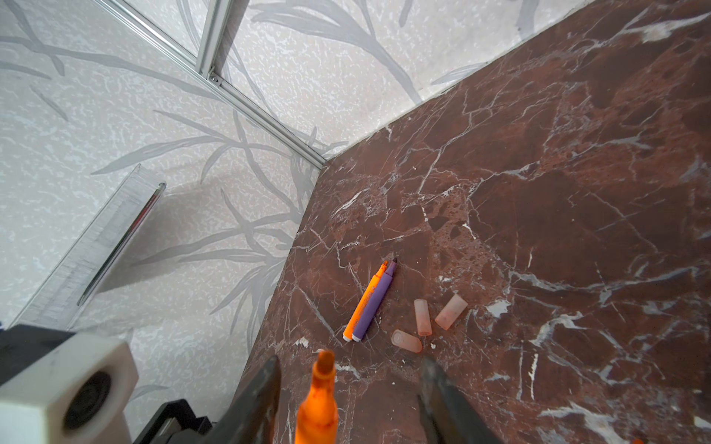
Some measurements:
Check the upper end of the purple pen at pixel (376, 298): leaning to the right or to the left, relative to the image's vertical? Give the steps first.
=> Ends: upper (396, 258); lower (355, 341)
Result: to the right
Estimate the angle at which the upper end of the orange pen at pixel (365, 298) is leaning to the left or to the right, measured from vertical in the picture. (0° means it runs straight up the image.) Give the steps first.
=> Ends: upper (386, 260); lower (343, 339)
Result: to the right by 28 deg
